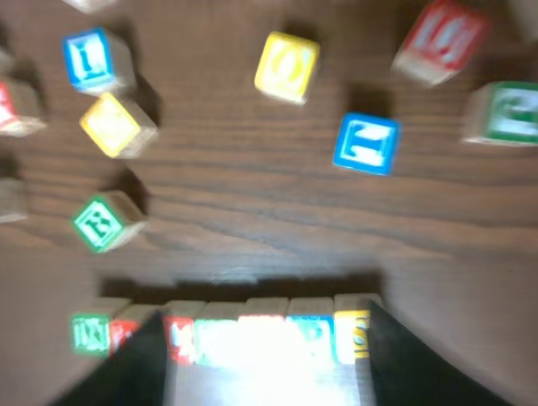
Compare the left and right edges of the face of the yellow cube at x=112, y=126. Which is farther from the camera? Left.
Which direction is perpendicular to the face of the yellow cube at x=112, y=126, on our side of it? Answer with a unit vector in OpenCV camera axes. [-0.15, 0.12, -0.98]
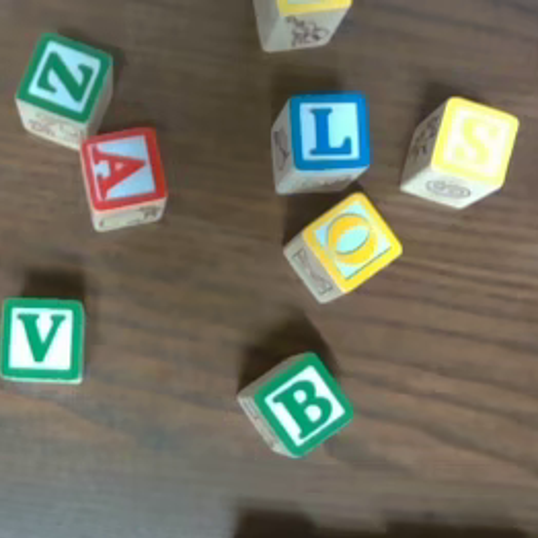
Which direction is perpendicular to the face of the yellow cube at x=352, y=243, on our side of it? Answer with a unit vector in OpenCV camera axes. [0.23, -0.19, -0.96]
